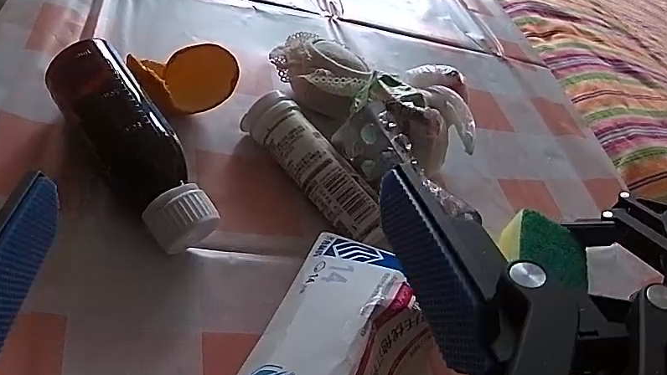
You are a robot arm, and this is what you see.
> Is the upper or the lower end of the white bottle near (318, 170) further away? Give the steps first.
Ends: upper (256, 100); lower (380, 239)
Axis, lower to upper (right, down, forward): x=-0.64, y=-0.72, z=0.26
Result: Upper
